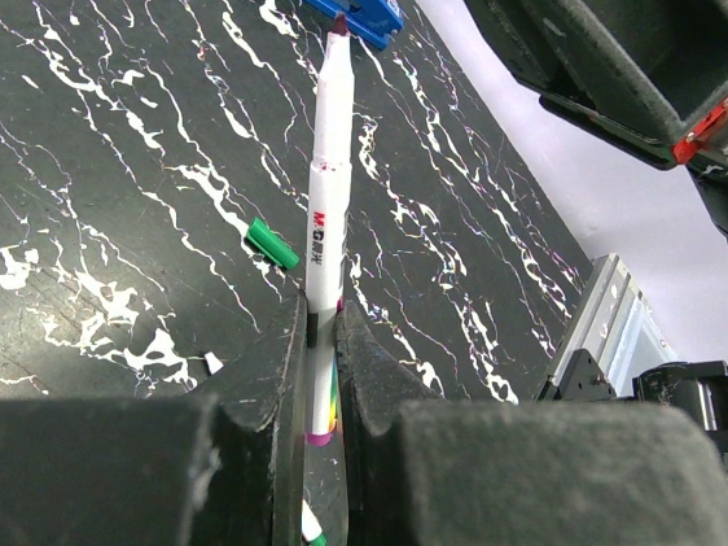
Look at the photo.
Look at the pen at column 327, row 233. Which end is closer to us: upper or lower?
upper

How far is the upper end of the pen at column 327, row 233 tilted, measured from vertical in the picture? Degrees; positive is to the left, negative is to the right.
-3

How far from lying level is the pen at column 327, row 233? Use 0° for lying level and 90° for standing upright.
43°

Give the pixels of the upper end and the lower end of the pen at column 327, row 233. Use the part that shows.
column 340, row 16 and column 314, row 445

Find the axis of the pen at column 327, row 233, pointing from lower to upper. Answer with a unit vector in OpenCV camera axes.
(0.09, -0.86, -0.49)

